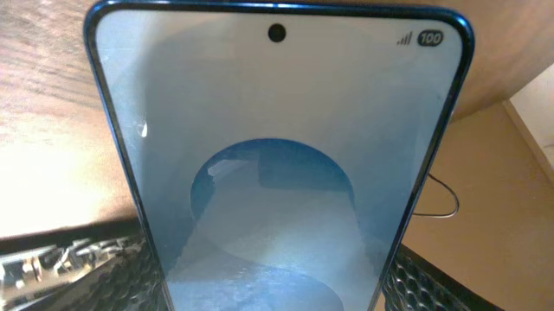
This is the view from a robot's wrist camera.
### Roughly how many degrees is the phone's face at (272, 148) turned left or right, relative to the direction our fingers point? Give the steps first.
Normal (right, down, forward): (-0.02, 0.49, -0.87)
Fingers: (0.00, -0.44, 0.90)
Result: 1 degree left

